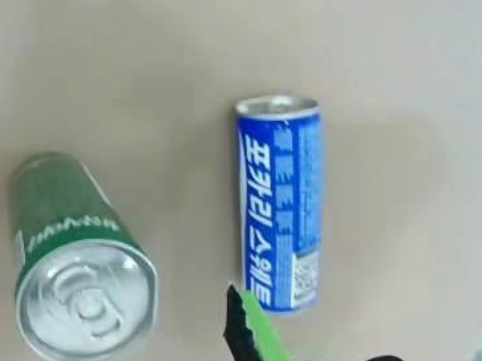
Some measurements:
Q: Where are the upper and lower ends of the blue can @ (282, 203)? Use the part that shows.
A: (280, 95) and (278, 311)
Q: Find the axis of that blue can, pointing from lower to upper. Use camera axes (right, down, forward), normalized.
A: [-0.04, -0.94, -0.34]
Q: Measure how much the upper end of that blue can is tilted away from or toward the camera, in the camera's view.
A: Toward by 24°.
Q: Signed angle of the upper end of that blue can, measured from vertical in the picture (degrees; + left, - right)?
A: 0
